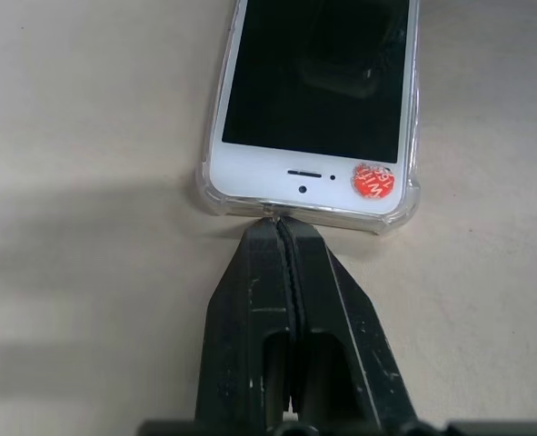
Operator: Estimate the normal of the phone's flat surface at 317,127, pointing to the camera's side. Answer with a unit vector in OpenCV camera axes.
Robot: x=0.07, y=-0.23, z=-0.97
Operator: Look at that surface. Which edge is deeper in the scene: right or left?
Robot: The right edge.
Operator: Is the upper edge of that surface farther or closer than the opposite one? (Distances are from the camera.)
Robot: Farther.
